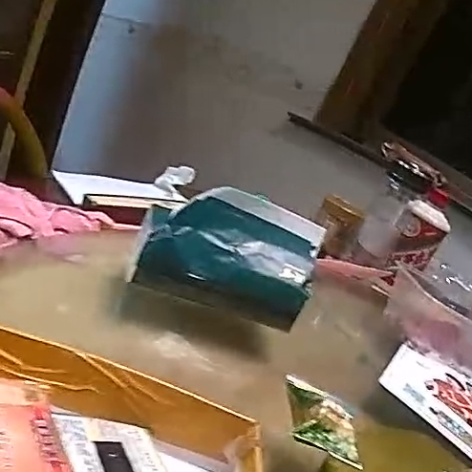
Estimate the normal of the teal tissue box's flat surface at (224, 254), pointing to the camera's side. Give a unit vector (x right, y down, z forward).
[0.28, -0.08, -0.96]
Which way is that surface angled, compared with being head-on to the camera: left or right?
Right.
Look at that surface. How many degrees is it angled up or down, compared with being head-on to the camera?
Up by 3 degrees.
